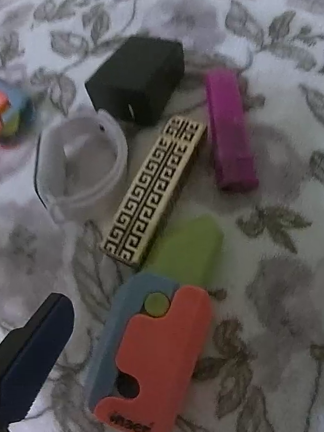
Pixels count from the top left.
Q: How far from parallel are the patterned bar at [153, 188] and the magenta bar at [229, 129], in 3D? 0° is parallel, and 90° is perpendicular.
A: 23°
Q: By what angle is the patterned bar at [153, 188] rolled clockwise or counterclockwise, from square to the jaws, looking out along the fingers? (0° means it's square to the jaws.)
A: CW by 26°
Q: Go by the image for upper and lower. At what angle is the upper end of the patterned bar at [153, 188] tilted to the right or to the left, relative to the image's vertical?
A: Right by 26°
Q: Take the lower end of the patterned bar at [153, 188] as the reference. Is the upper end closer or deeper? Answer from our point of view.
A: Deeper
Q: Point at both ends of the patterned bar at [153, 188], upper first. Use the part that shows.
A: [190, 116] and [119, 262]
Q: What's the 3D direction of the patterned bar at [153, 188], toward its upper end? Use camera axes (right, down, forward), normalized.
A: (0.40, -0.88, 0.25)
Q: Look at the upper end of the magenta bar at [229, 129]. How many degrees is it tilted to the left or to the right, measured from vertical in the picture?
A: Left by 5°
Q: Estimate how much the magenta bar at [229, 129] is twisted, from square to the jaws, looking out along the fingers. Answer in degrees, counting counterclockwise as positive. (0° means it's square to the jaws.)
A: 2
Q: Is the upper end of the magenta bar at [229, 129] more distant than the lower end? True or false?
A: True
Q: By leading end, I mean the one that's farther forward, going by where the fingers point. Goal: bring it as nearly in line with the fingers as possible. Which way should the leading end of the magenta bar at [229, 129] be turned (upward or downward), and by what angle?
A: Turn it down by 53°
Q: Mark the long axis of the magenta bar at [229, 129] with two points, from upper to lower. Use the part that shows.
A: [222, 66] and [234, 193]
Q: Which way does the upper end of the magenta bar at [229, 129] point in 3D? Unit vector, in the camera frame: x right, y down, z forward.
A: (0.02, -0.94, 0.35)
